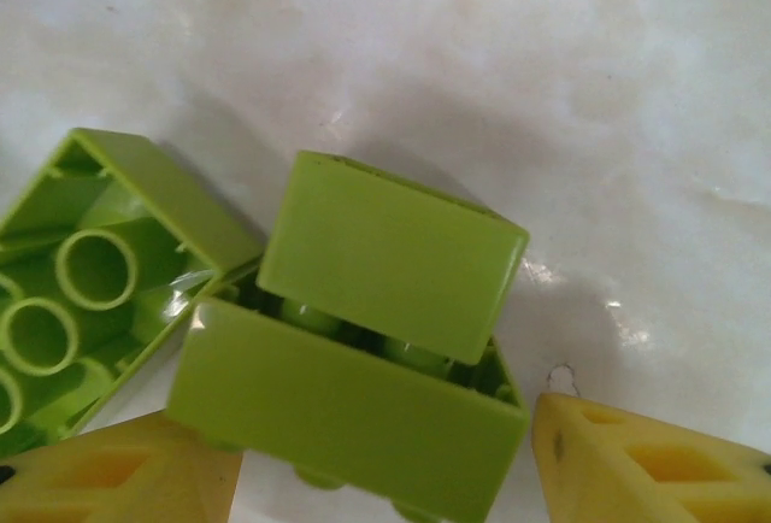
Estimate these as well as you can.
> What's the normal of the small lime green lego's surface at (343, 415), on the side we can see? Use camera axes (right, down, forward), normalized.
[-0.04, 0.19, -0.98]
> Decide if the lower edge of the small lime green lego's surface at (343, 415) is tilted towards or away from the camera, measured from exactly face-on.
away
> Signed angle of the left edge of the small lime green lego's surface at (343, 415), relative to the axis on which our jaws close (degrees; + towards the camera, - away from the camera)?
-2
